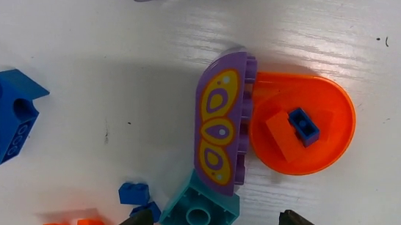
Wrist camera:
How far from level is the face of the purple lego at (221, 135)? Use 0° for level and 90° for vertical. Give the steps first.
Normal (right, down, forward): x=-0.20, y=0.25, z=-0.95
Up: x=-0.13, y=0.27, z=-0.96
Result: 4 degrees
